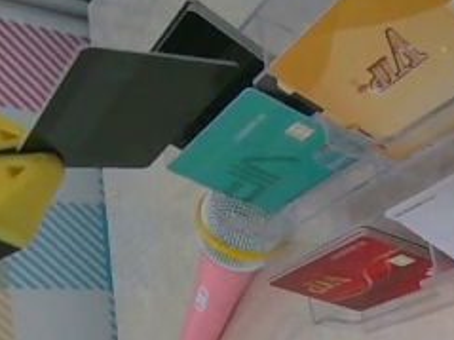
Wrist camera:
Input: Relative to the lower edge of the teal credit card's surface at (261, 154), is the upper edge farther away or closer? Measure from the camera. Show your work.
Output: Normal (right, down, forward): (-0.22, 0.85, -0.48)
Result: closer
